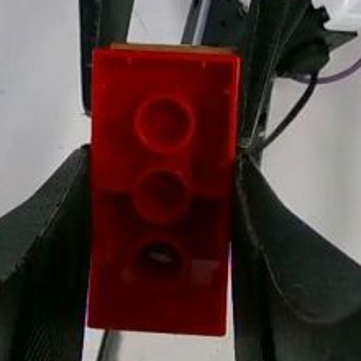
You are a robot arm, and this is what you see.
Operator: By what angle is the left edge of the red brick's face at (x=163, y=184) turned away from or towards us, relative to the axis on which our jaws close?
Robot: 1° away from us
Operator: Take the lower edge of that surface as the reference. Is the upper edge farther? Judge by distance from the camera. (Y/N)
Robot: N
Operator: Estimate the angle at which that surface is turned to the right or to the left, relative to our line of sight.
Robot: 4° to the left
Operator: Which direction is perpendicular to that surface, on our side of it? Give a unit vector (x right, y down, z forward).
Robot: [-0.03, 0.24, -0.97]
